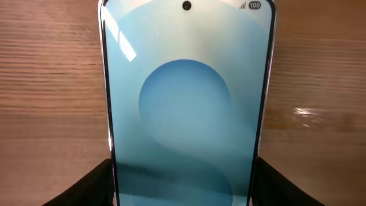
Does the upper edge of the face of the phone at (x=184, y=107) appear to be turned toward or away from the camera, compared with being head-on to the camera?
toward
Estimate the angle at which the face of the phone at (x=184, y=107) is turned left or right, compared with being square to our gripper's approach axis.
0 degrees
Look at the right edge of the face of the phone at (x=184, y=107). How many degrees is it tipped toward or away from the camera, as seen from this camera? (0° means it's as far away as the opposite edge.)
1 degree away
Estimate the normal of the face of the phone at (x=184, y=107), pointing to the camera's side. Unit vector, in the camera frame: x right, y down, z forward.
x=0.00, y=0.19, z=-0.98
